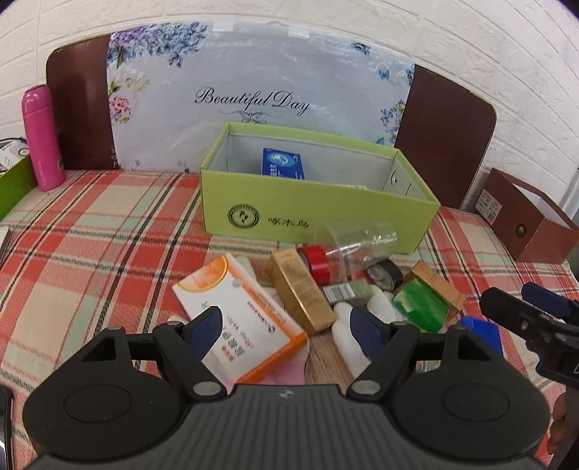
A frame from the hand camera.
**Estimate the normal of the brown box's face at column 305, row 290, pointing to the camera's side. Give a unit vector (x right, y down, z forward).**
x=0.26, y=-0.59, z=-0.76

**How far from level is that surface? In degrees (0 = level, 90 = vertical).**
12 degrees

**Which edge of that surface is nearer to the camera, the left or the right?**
left

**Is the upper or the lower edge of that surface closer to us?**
lower

